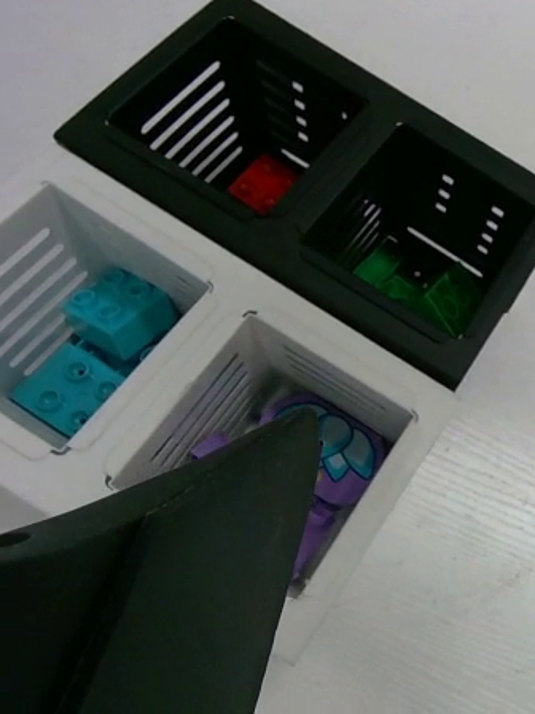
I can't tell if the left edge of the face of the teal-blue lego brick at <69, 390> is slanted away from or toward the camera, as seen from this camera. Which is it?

Away

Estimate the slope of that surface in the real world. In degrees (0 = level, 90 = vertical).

9°

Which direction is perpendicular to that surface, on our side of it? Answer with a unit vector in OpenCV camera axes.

x=-0.23, y=-0.40, z=-0.89

